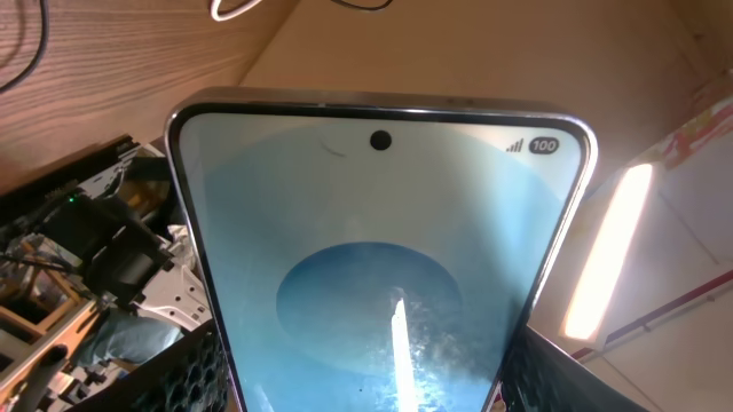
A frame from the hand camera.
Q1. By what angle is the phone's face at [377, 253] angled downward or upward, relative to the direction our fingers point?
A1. 2 deg down

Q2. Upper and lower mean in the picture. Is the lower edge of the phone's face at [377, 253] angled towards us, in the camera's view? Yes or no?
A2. No

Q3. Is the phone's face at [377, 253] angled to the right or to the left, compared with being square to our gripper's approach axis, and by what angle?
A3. 1 deg left

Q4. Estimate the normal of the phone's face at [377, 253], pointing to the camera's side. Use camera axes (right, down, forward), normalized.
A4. x=-0.02, y=0.47, z=-0.88

